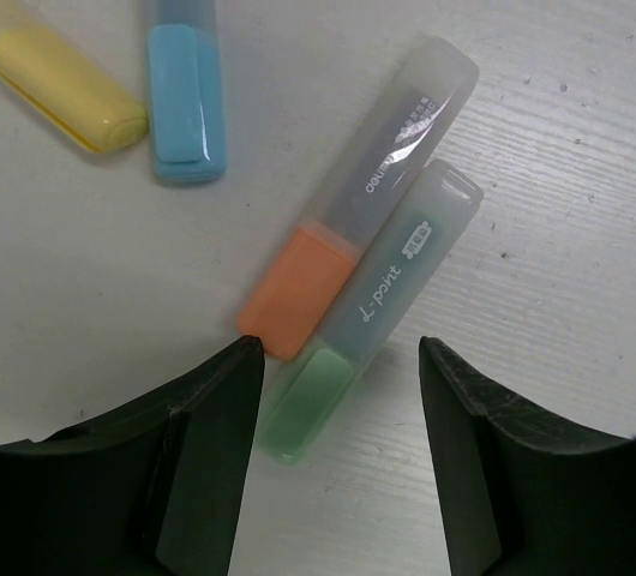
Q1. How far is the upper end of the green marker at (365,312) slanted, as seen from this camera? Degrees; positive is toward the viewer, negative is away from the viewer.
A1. 4

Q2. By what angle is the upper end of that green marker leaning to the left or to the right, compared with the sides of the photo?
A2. Right by 35°

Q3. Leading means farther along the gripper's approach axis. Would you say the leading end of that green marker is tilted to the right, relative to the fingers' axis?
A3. Yes

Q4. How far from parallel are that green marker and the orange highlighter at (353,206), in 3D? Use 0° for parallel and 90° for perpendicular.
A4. 7°

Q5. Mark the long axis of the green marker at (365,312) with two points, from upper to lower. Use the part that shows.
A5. (462,173) and (267,452)

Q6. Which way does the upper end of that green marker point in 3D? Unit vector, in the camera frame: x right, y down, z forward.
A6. [0.57, -0.82, -0.08]

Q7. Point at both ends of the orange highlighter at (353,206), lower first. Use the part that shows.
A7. (259,348) and (457,50)

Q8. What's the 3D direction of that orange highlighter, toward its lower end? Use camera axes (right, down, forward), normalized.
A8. [-0.55, 0.83, -0.04]

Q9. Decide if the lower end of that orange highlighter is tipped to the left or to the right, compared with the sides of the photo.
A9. Left

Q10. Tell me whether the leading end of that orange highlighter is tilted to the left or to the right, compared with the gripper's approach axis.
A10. Right

